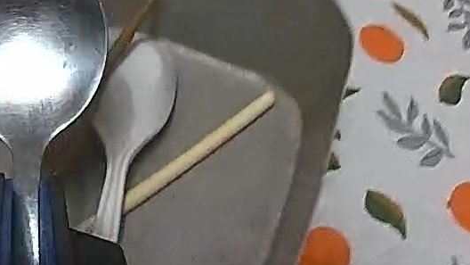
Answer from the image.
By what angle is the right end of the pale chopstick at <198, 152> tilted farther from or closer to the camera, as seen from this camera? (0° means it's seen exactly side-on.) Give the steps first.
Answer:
Ends: right <274, 94>; left <120, 207>
Axis, left to right (right, down, forward): [0.72, -0.53, 0.45]
Result: Farther from the camera by 23 deg
